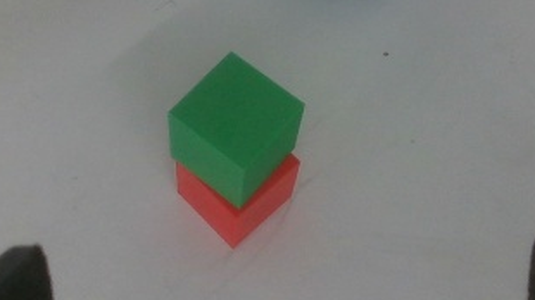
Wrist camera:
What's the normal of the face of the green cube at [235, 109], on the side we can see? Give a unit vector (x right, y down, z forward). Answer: (0.12, -0.28, -0.95)
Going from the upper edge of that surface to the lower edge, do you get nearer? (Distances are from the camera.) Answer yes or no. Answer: Yes.
